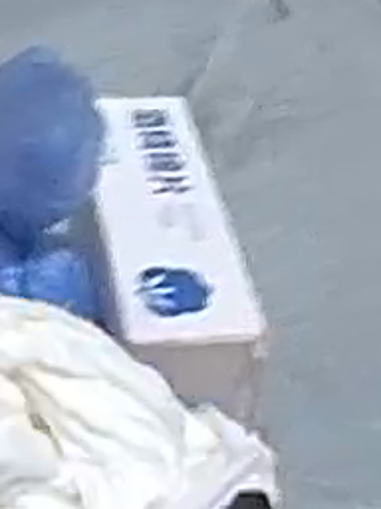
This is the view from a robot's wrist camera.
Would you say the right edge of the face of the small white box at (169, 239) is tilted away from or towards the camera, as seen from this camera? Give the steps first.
Normal (right, down, forward): (0.12, -0.80, -0.59)
Result: Away

